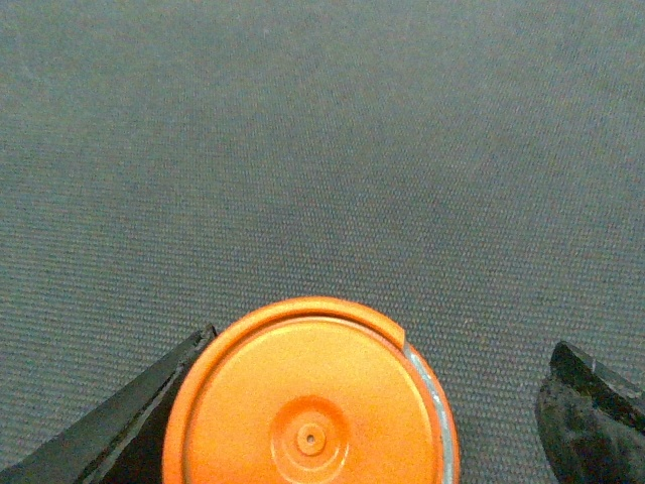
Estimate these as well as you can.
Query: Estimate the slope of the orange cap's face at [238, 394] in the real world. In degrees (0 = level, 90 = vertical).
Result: 11°
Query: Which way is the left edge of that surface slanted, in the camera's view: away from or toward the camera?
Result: Away
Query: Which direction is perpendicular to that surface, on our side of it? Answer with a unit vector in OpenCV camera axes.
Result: x=-0.11, y=-0.35, z=-0.93
